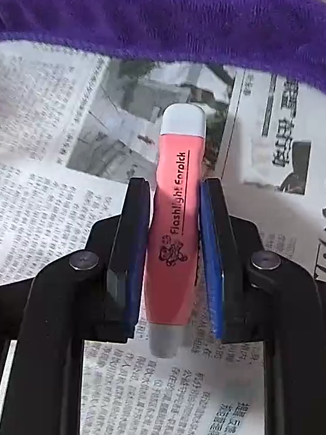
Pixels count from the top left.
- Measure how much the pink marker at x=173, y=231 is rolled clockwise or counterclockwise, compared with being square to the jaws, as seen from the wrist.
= CW by 7 degrees.
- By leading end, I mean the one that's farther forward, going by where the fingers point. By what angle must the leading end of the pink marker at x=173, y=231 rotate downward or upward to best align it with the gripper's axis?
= Turn it down by 47 degrees.
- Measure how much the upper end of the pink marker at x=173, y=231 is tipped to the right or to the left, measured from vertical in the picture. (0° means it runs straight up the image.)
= Right by 5 degrees.
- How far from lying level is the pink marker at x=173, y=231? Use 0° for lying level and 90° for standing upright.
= 2 degrees.
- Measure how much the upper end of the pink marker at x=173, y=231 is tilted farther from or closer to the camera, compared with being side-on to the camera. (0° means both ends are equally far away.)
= Farther by 8 degrees.
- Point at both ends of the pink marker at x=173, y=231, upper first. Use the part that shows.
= x=185, y=104 and x=161, y=357
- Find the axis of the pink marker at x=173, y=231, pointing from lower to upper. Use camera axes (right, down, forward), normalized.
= x=0.10, y=-0.98, z=0.16
